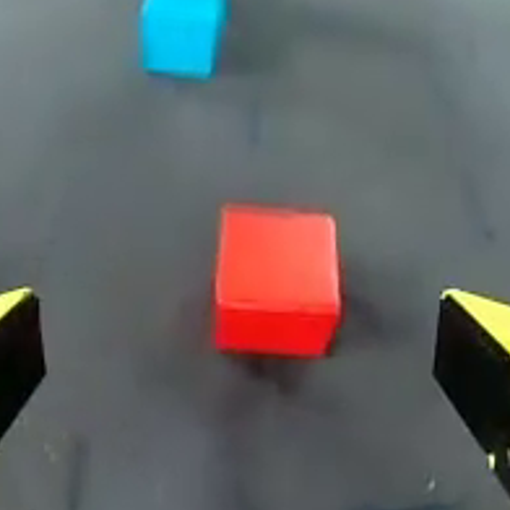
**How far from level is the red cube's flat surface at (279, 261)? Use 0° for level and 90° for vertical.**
4°

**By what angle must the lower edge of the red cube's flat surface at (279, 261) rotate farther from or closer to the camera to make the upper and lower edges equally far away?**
turn it 28° farther from the camera

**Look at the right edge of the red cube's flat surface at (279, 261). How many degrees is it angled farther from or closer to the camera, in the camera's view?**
9° farther

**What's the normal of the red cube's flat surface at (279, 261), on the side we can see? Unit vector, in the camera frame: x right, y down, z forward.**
(0.11, -0.48, -0.87)

